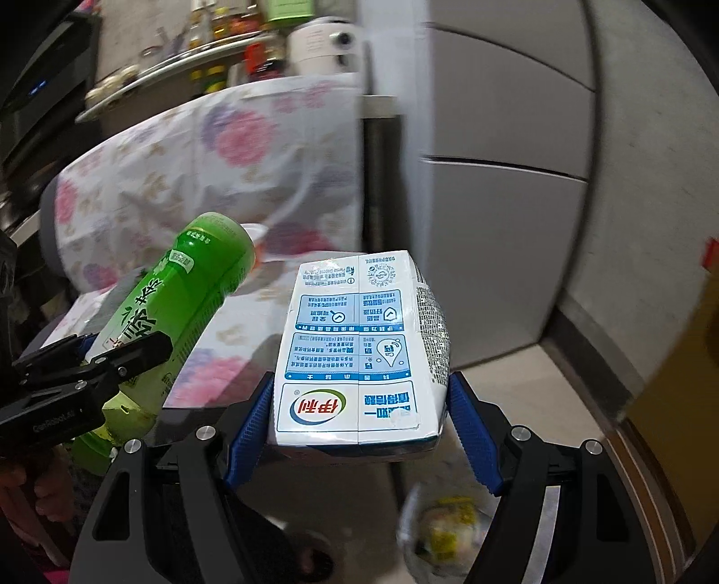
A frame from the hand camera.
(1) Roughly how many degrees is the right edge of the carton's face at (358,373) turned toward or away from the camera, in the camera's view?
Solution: 6° toward.
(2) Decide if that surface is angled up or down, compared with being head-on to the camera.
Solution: Up.
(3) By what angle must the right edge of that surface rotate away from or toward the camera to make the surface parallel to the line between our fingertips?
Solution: Turn it 5° away from the camera.
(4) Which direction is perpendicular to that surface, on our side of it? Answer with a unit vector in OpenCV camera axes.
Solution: x=-0.08, y=-0.76, z=-0.64
